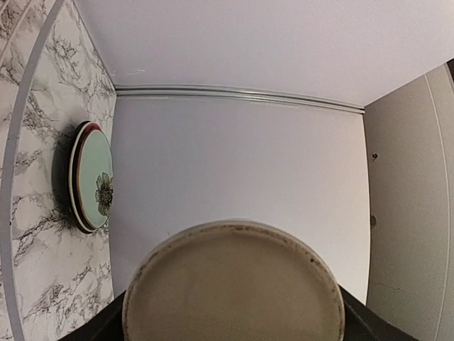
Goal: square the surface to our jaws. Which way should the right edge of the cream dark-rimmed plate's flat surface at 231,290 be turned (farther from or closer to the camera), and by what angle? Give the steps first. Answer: Normal (right, down, forward): [0.00, -0.26, -0.96]
Line between the fingertips: [1.00, -0.02, -0.03]
Result: Turn it 2° closer to the camera.
